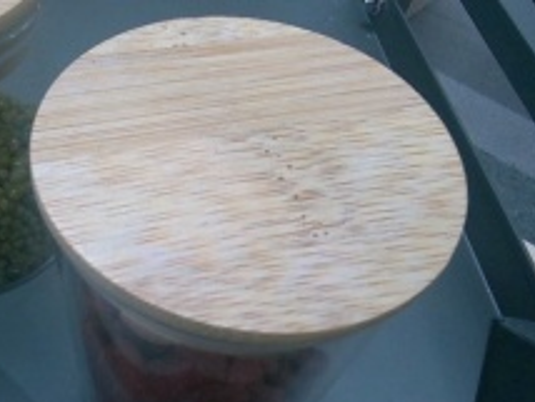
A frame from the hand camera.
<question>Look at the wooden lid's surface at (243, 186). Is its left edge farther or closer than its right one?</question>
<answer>Closer.</answer>
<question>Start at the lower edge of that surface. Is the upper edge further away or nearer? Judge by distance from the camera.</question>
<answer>Further away.</answer>
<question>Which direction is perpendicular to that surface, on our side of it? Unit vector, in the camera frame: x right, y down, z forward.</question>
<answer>(0.19, -0.66, -0.73)</answer>
